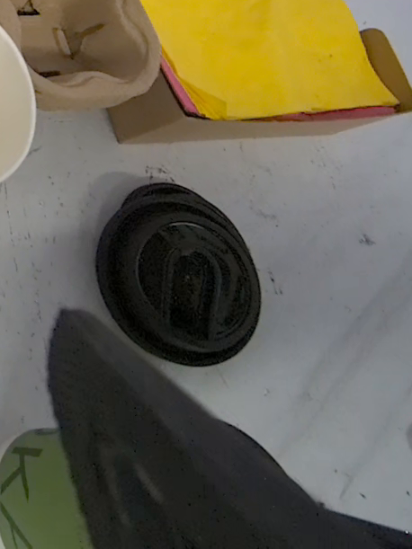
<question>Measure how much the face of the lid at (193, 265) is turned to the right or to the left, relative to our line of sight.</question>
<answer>31° right</answer>
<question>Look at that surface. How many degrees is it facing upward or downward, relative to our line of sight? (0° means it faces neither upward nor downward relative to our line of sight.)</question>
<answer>1° up</answer>
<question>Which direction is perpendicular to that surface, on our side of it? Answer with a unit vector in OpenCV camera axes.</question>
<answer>x=0.53, y=-0.01, z=-0.85</answer>
